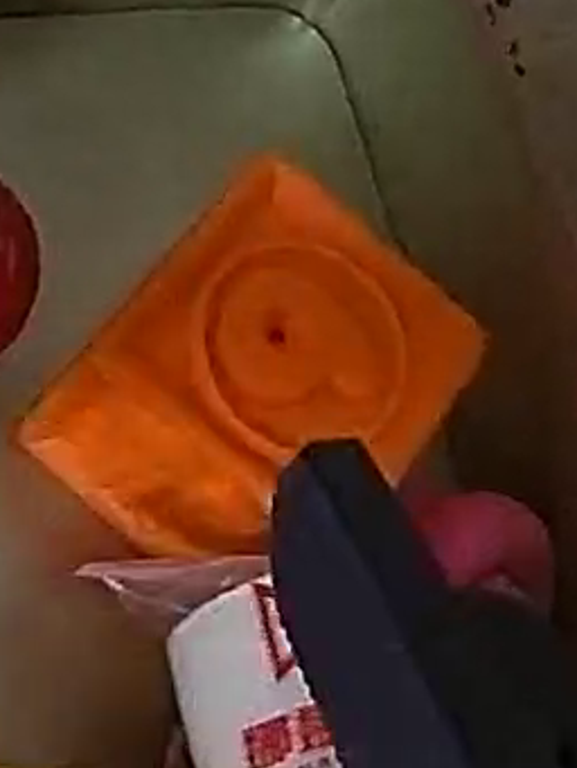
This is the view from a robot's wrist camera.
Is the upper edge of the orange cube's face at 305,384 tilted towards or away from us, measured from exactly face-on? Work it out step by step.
Normal (right, down, forward): (0.38, -0.27, -0.88)
Result: away
